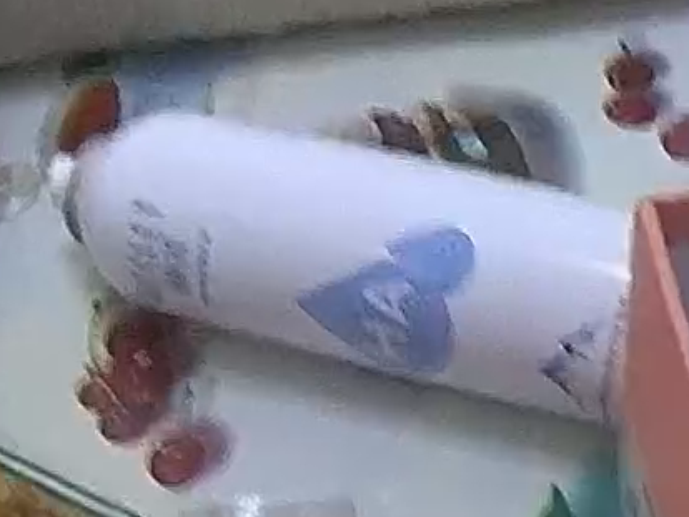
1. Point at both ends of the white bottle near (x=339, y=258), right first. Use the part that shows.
(x=630, y=338) and (x=53, y=180)
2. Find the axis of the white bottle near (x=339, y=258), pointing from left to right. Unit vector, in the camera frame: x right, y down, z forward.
x=0.90, y=0.25, z=-0.37
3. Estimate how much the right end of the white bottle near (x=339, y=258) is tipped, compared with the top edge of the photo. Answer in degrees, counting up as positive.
-15
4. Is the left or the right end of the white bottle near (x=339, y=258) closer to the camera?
right
